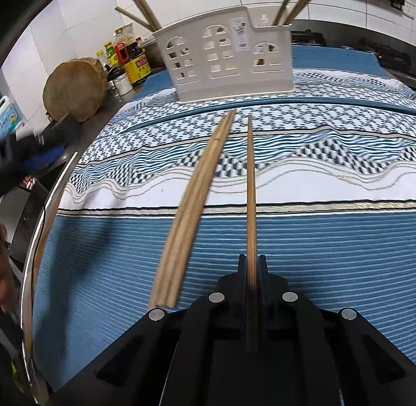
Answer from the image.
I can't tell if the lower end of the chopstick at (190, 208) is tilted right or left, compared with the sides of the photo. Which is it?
left

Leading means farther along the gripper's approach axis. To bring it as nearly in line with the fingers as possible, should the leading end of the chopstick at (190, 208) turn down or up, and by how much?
turn it 48 degrees down

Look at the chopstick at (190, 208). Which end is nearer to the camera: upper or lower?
lower

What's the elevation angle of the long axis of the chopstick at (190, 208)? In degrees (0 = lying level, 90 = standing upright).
0 degrees

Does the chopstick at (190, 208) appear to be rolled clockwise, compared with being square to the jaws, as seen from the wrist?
yes

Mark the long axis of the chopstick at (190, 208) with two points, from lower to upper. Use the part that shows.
(160, 312) and (232, 109)

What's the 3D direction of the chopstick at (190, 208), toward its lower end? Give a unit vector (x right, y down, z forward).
x=-0.28, y=0.85, z=-0.45

